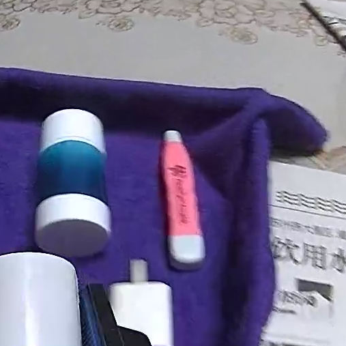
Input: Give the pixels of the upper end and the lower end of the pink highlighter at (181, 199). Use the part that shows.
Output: (170, 130) and (189, 269)
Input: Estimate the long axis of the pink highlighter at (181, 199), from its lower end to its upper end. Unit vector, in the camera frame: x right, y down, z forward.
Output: (-0.11, -0.76, 0.64)
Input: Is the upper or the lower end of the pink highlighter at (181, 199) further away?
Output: The upper end
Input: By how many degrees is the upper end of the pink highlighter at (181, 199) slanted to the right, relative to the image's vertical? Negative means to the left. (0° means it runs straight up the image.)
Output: -8
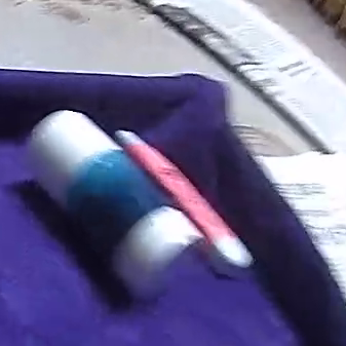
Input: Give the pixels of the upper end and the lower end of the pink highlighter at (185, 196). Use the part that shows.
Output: (118, 128) and (247, 269)
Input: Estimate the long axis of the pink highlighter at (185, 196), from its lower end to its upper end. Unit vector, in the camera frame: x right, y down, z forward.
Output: (-0.68, -0.65, 0.35)
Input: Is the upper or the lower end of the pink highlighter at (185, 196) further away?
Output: The upper end
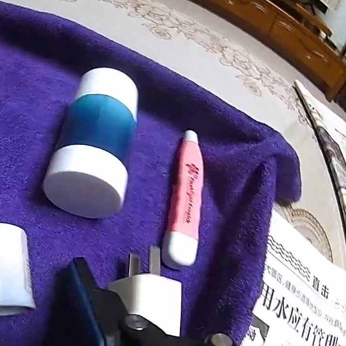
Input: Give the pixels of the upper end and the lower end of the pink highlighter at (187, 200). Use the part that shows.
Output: (191, 130) and (176, 269)
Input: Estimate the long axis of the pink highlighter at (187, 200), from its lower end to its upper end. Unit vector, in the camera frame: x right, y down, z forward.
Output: (0.10, -0.76, 0.64)
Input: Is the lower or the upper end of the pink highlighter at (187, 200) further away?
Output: The upper end
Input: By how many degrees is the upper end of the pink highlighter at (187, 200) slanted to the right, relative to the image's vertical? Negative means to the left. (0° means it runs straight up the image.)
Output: 6
